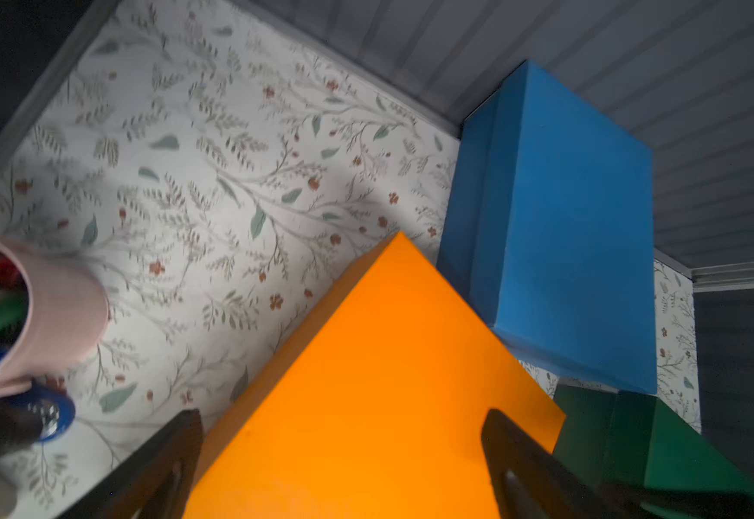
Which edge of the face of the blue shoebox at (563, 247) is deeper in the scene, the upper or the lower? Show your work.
Normal (right, down, forward): [0.44, -0.19, -0.88]
Result: Upper.
